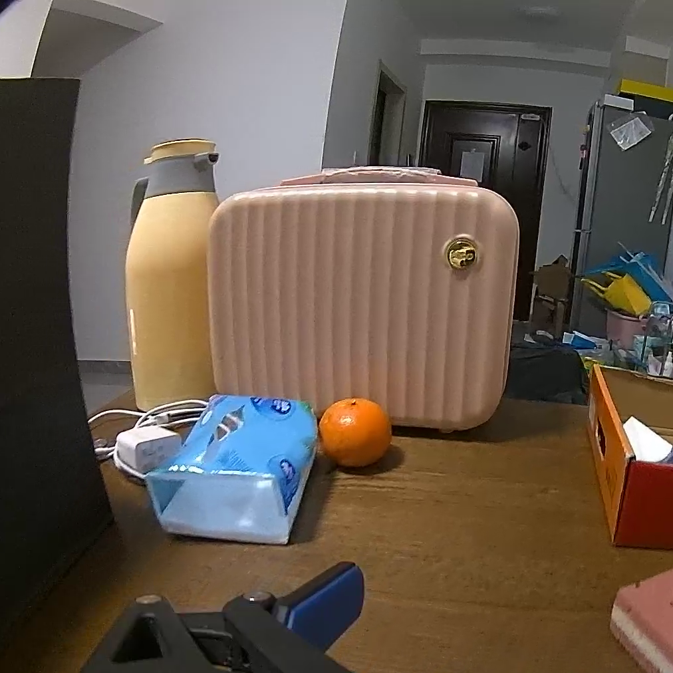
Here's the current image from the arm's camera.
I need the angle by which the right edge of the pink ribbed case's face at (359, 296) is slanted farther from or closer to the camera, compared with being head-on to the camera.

16° closer

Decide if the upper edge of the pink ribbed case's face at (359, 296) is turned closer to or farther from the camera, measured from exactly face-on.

Closer

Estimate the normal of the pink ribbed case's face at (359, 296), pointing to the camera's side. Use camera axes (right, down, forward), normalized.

x=-0.30, y=0.22, z=-0.93

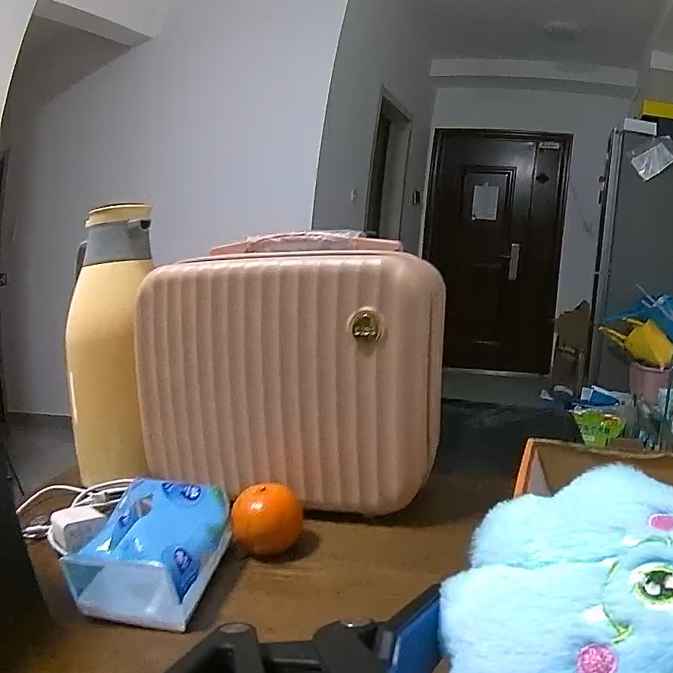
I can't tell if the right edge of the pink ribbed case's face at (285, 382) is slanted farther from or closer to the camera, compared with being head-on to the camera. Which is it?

Closer

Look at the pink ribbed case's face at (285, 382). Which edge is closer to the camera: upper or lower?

Upper

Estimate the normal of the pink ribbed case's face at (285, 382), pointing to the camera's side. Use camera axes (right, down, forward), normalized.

x=-0.32, y=0.13, z=-0.94

